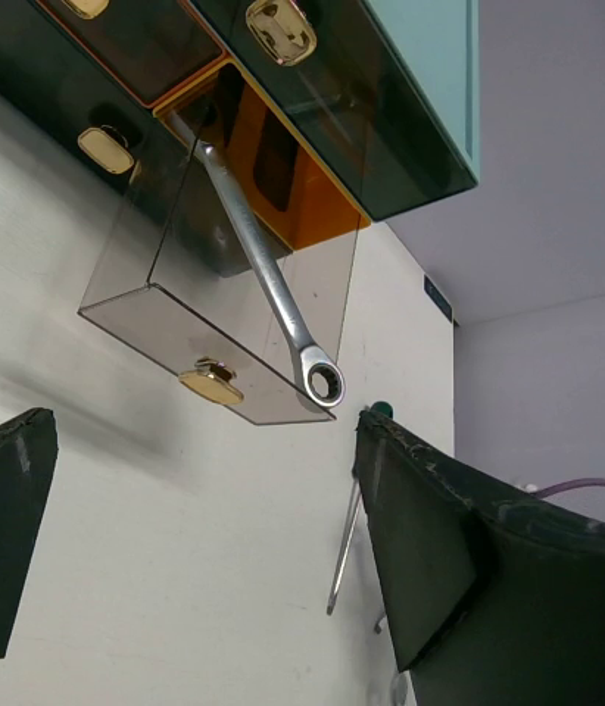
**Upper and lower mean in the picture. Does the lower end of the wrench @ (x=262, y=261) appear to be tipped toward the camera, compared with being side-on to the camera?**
yes

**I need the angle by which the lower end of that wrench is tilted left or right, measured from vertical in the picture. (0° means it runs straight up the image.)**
26 deg right

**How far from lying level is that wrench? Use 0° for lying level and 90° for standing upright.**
13 deg

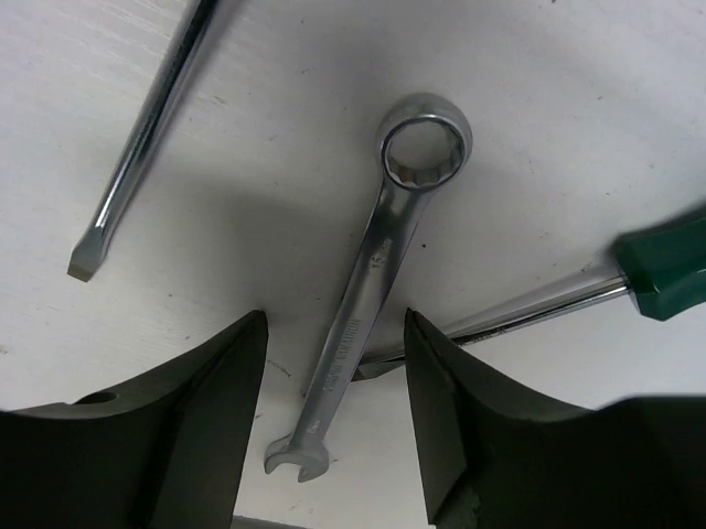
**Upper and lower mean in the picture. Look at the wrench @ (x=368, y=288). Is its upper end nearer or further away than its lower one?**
nearer

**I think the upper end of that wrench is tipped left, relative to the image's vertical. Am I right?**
no

